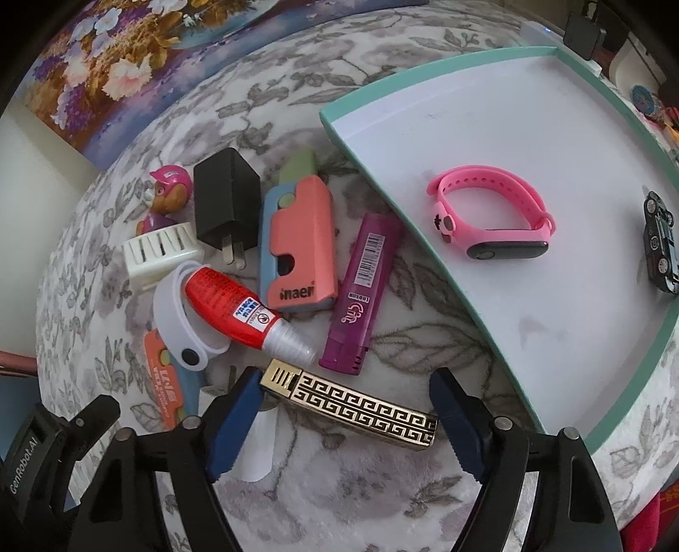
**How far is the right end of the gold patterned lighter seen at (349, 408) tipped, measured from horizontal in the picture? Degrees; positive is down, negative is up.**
21

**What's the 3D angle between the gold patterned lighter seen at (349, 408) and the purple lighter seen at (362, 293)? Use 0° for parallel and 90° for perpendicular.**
85 degrees

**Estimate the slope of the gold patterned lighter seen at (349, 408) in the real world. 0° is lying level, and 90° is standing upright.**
10 degrees

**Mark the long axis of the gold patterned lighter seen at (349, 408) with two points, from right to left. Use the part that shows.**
(435, 437) and (265, 370)

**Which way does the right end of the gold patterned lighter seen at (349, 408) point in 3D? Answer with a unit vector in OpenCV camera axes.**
(0.92, 0.36, -0.14)

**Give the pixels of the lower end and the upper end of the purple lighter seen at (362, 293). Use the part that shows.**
(337, 372) and (386, 213)

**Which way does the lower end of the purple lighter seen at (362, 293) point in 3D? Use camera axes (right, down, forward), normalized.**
(-0.30, 0.94, -0.16)

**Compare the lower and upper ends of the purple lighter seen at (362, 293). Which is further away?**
upper

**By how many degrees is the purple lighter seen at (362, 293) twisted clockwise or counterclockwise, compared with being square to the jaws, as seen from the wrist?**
clockwise by 18 degrees

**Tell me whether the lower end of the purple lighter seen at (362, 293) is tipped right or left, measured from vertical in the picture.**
left

